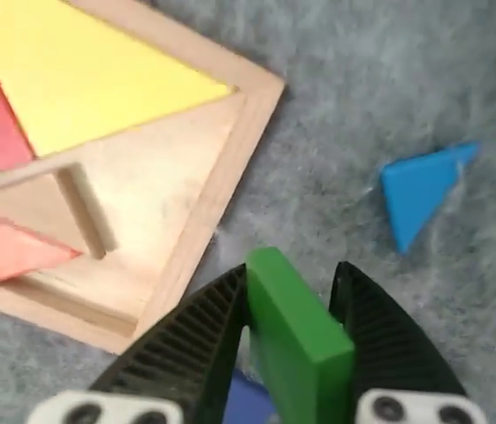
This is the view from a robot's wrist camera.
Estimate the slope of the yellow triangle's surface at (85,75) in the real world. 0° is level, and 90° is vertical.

3 deg

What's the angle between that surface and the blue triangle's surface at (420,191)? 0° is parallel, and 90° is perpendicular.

4 deg

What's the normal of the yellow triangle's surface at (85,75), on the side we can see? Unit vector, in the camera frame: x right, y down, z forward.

x=-0.03, y=0.28, z=-0.96

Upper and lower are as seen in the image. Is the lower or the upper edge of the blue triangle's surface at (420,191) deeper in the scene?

Lower

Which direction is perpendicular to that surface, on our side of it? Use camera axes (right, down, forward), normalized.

x=-0.04, y=0.35, z=-0.94

